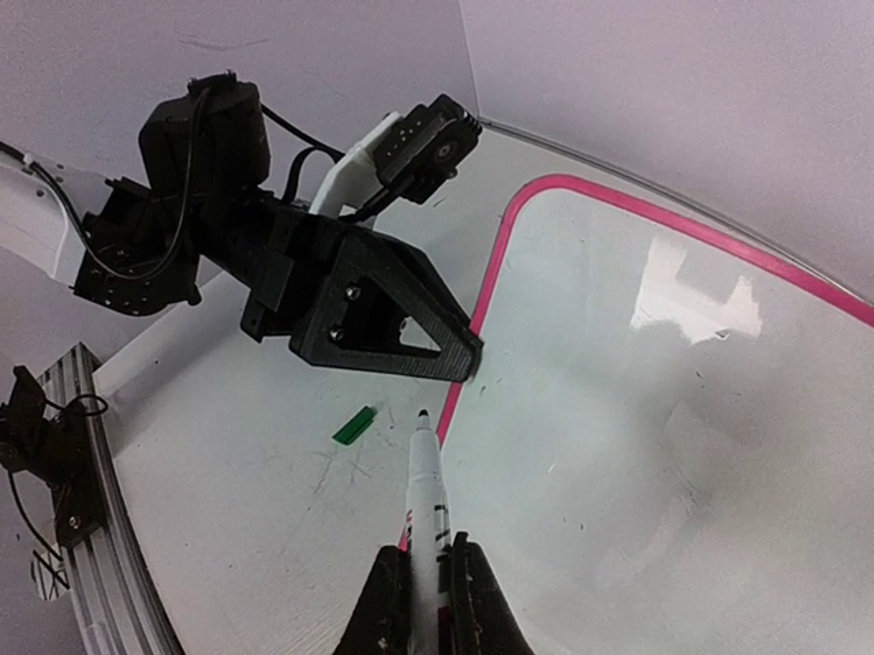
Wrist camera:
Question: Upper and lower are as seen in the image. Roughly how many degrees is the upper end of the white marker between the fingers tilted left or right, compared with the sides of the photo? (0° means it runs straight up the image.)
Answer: 2 degrees left

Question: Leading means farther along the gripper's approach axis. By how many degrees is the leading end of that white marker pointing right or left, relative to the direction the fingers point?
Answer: 2 degrees left

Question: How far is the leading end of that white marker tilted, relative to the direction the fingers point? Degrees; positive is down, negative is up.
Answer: 4

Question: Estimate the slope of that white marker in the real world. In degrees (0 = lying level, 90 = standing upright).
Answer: 26 degrees

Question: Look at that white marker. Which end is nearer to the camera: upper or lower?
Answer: Lower

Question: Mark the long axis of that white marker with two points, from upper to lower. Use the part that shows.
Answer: x=423, y=411 and x=434, y=654

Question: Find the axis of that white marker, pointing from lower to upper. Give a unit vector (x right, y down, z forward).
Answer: (-0.05, -0.38, 0.92)

